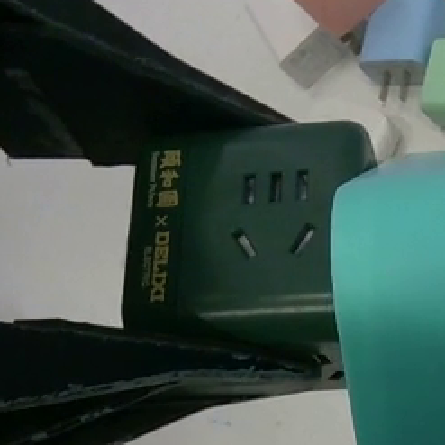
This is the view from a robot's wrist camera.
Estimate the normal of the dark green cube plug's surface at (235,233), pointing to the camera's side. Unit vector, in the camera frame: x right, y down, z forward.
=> x=-0.37, y=-0.45, z=-0.81
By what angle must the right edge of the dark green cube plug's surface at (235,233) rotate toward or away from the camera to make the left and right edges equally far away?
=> Turn it 23° away from the camera
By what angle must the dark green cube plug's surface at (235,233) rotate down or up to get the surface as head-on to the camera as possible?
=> Turn it 28° down
